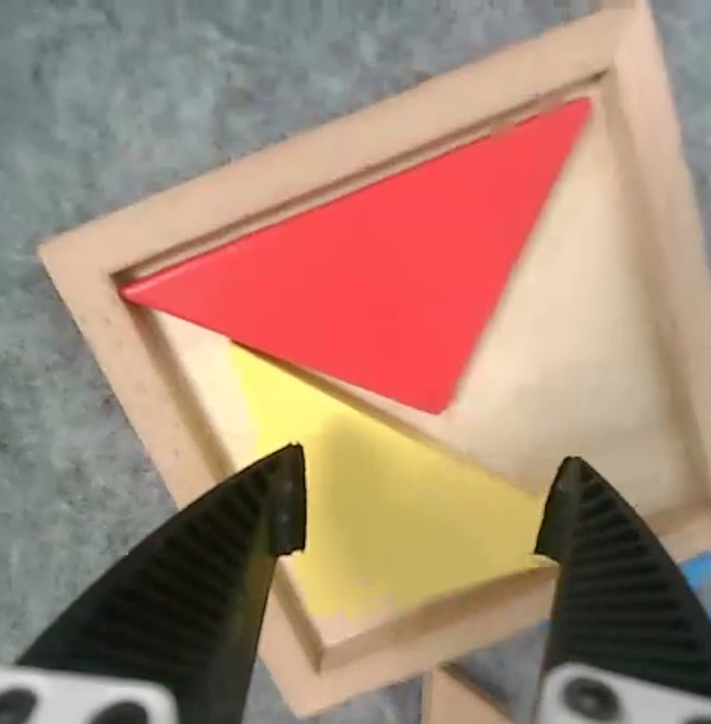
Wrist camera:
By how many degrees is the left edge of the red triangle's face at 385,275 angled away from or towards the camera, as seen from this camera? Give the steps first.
Normal (right, down, forward): x=0.14, y=0.31, z=-0.94
Result: towards the camera by 11°

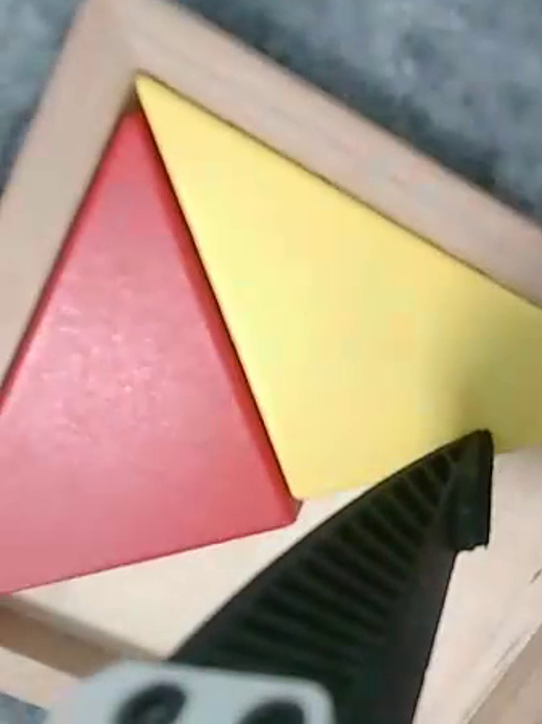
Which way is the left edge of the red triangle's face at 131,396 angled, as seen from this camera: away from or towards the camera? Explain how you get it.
Normal (right, down, forward): x=-0.29, y=0.38, z=-0.88
Result: away from the camera

